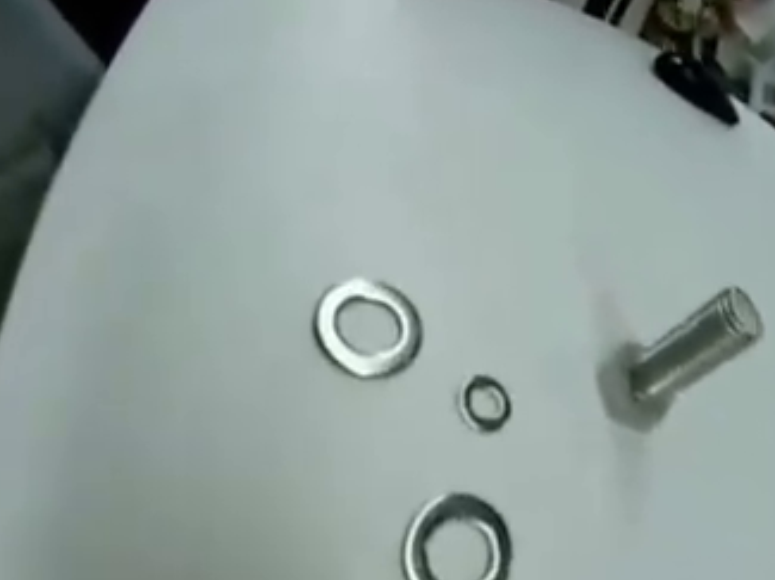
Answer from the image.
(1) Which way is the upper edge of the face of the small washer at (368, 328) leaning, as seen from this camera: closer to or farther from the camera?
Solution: Farther
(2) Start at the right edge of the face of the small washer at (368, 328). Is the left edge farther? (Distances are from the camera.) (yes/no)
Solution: No
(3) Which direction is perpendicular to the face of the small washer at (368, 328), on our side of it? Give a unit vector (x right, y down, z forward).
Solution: [0.23, -0.55, -0.80]
